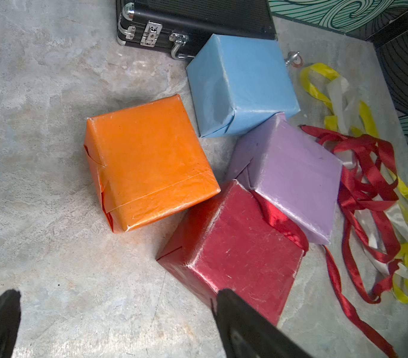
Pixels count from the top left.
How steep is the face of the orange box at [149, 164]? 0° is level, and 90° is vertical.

1 deg.

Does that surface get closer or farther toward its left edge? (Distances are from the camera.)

Closer.

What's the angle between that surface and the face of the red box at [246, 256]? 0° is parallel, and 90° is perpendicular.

1 deg.

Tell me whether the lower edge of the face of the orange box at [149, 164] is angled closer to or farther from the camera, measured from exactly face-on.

Closer to the camera.

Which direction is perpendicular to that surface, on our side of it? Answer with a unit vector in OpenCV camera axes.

x=0.56, y=-0.24, z=-0.79

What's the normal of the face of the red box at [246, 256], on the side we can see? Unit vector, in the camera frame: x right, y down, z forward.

x=0.56, y=-0.26, z=-0.78

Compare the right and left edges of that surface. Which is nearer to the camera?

The left edge.

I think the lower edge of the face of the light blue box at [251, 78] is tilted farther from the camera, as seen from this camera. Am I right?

No.

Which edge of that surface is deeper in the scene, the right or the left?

The right edge.

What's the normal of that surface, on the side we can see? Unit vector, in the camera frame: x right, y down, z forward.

x=0.55, y=-0.23, z=-0.80

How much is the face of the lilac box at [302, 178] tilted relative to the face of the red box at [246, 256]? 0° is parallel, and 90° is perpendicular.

1 deg.

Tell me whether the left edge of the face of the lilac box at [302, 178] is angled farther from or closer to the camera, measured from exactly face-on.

Closer to the camera.

